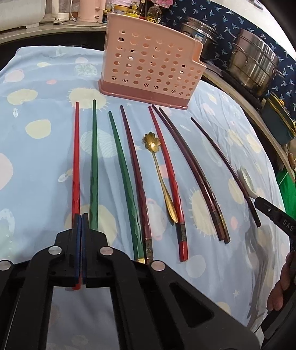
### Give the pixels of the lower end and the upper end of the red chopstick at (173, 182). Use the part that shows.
(183, 261) and (149, 106)

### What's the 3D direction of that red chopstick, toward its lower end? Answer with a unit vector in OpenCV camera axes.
(0.14, 0.84, -0.53)

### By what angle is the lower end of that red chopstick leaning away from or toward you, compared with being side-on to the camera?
toward by 35 degrees

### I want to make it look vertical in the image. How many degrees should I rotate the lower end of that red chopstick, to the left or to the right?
turn it left by 12 degrees

